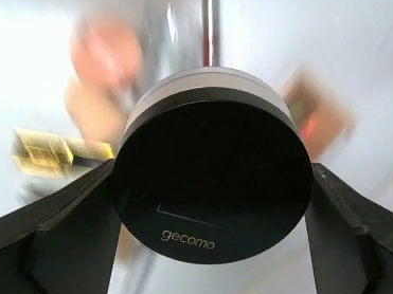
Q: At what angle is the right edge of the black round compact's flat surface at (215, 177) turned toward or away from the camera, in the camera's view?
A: away by 3 degrees
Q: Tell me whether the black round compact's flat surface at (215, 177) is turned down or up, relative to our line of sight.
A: down
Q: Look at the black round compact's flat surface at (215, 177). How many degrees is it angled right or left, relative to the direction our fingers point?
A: right by 6 degrees
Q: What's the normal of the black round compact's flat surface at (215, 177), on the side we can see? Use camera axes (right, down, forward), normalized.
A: x=0.01, y=0.39, z=-0.92
